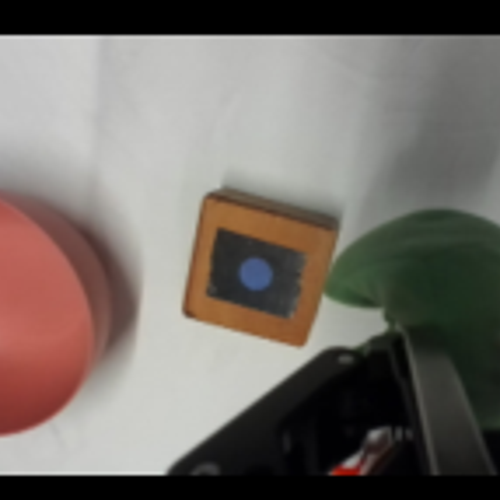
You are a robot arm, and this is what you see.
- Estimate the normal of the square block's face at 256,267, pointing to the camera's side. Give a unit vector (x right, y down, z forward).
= (-0.26, 0.22, -0.94)
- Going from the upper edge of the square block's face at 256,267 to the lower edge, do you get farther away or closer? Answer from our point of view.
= Farther away
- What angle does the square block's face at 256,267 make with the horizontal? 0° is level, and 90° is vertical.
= 0 deg
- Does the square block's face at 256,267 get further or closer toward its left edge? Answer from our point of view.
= Further
